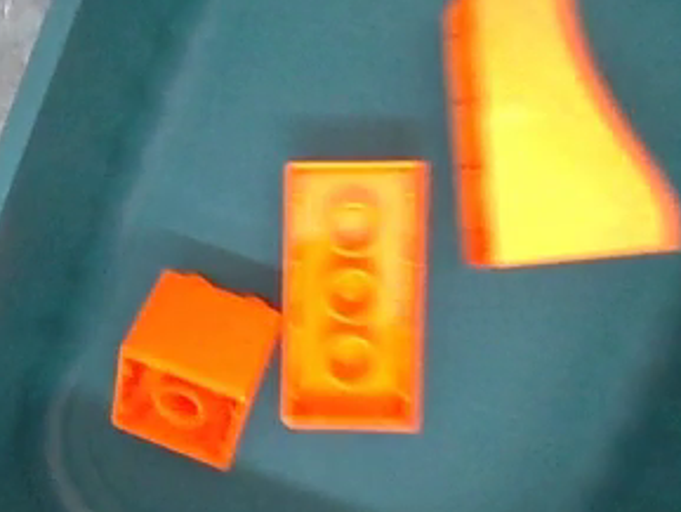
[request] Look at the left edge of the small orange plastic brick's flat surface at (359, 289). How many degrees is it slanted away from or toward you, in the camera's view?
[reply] 1 degree toward
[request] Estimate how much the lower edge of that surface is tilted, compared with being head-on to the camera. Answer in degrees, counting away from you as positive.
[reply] 0
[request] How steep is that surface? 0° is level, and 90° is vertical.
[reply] 1 degree
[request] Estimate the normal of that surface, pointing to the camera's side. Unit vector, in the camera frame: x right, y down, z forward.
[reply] (0.00, -0.04, -1.00)
